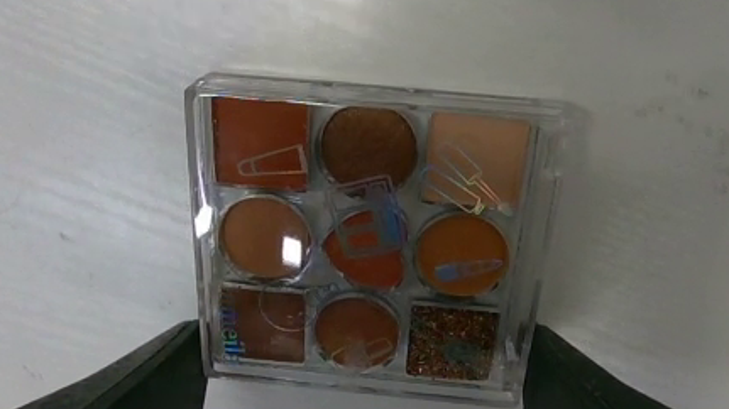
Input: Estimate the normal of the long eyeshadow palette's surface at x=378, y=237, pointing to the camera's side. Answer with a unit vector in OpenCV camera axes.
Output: x=-0.13, y=0.32, z=-0.94
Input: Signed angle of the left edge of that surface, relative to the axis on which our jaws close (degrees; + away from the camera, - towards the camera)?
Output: 5
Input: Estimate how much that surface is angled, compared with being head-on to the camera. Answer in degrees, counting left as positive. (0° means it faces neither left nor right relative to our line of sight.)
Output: 7
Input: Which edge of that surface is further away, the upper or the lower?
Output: The lower edge.
